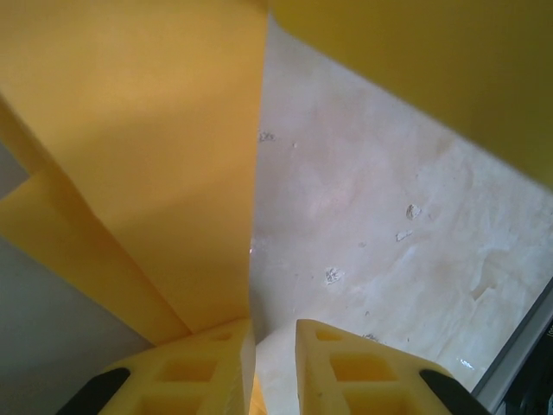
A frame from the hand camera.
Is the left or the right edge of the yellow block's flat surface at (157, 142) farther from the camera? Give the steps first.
Normal (right, down, forward): x=0.64, y=0.16, z=-0.75
Result: the right edge
